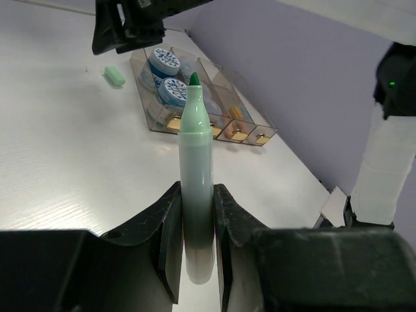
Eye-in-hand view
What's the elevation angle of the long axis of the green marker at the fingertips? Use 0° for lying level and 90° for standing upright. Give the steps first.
Ends: upper (x=192, y=73); lower (x=200, y=283)
Axis, lower to upper (right, down, forward): x=-0.02, y=-0.97, z=-0.24
Up: x=0.53, y=-0.60, z=-0.60
Result: 46 deg
